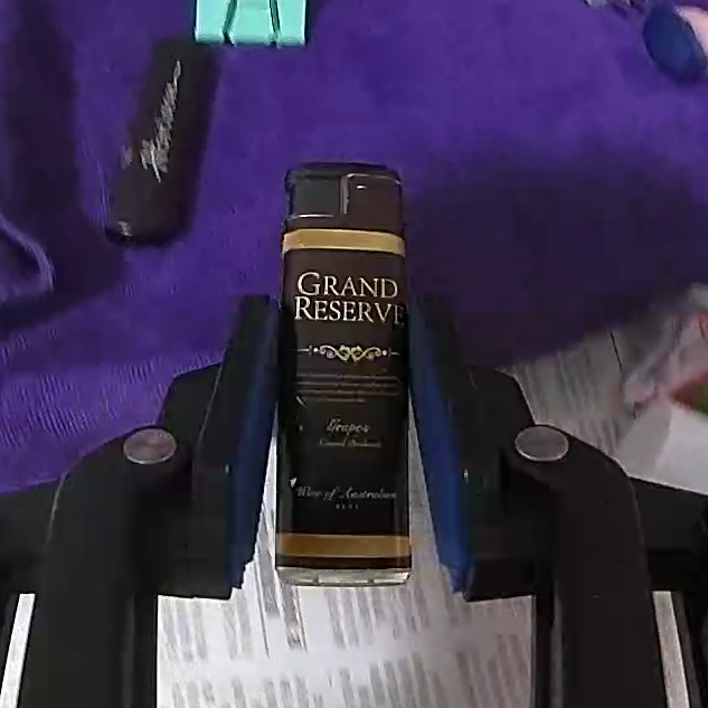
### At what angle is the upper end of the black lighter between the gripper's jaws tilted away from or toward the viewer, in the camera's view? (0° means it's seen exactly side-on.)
away from the viewer by 9°

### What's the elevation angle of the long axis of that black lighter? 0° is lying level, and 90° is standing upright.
9°

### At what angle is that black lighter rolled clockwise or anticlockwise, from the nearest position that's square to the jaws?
clockwise by 2°

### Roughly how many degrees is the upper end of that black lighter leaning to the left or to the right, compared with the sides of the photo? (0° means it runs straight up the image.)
to the right by 1°

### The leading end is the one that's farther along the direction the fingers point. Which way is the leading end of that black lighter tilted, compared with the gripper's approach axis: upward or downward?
upward

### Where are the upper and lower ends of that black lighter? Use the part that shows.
348,163 and 340,584

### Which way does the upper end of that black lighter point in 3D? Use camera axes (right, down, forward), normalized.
[0.01, -0.99, 0.17]

